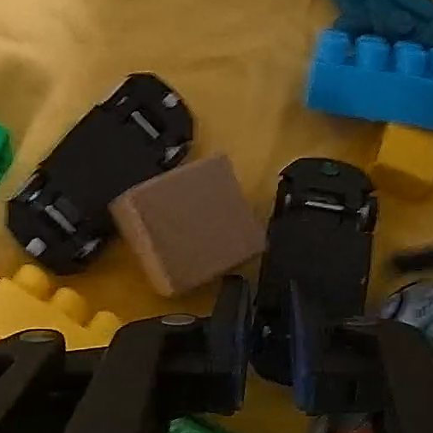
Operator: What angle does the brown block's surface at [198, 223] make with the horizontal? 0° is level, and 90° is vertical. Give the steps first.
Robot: Normal (right, down, forward): [0.32, -0.12, -0.94]
Up: [0.03, -0.31, -0.95]
Result: 20°
